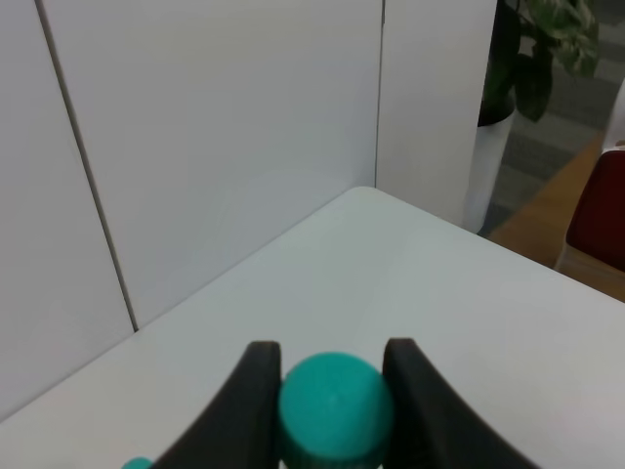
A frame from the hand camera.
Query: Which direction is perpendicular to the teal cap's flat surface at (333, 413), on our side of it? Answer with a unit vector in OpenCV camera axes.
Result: (0.08, -0.77, -0.63)
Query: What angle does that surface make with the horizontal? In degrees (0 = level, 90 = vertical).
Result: 4 degrees
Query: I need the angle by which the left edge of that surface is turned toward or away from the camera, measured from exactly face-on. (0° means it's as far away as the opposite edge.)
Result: toward the camera by 7 degrees
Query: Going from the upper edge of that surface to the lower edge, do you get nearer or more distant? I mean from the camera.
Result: nearer
